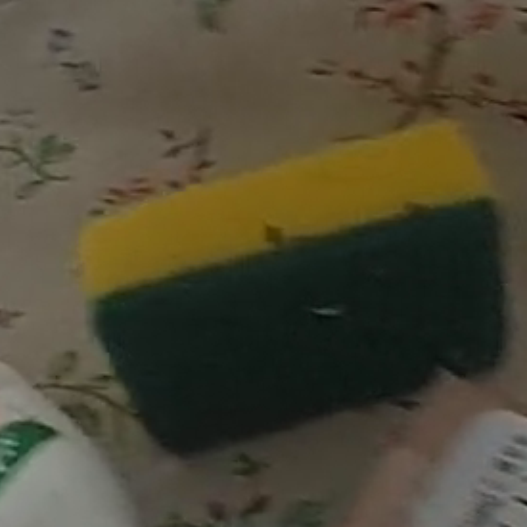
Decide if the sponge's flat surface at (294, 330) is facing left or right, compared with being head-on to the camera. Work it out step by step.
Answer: Normal (right, down, forward): (0.16, 0.70, -0.69)
Result: right
